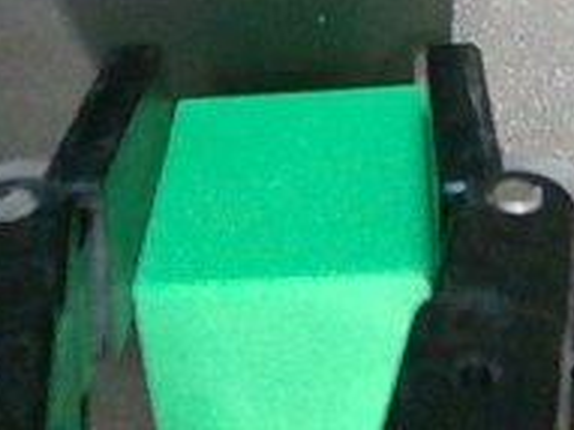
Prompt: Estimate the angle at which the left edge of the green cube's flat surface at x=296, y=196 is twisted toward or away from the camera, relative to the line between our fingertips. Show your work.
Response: Normal (right, down, forward): (-0.10, -0.68, -0.73)
Line between the fingertips: (1.00, 0.00, -0.08)
Result: 2 degrees away from the camera

